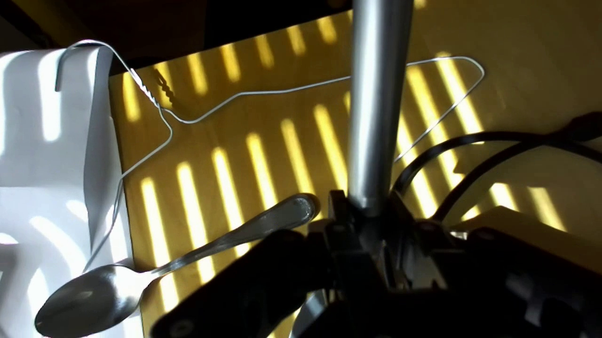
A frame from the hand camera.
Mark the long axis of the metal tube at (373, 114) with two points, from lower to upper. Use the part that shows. (365, 216) and (383, 0)
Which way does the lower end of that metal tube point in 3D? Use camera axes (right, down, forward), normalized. x=0.03, y=0.86, z=0.52
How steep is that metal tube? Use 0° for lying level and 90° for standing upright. 44°
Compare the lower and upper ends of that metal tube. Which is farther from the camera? Lower
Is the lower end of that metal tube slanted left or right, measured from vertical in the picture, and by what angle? 5° left
